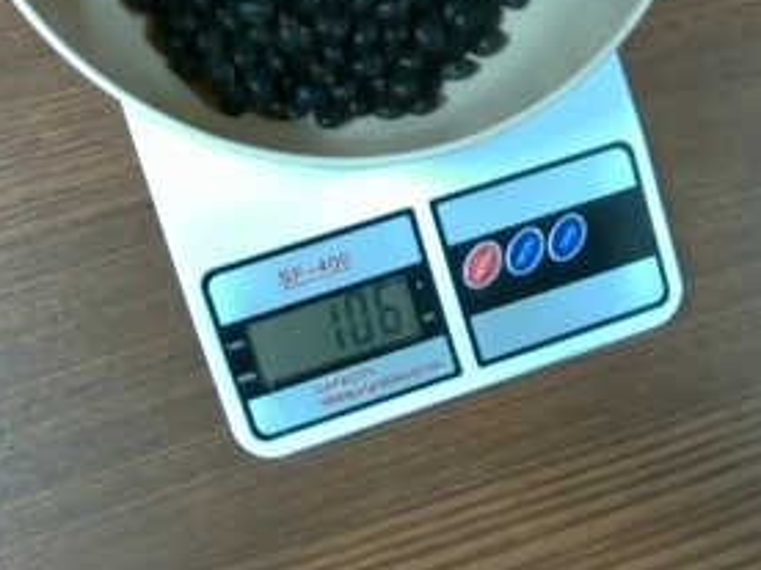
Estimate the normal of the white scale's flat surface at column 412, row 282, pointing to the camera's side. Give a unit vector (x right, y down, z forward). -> (0.10, 0.12, -0.99)
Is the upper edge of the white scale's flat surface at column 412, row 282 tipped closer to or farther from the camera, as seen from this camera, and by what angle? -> 7° closer to the camera
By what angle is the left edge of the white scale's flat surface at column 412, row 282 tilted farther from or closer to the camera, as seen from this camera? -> 8° closer to the camera
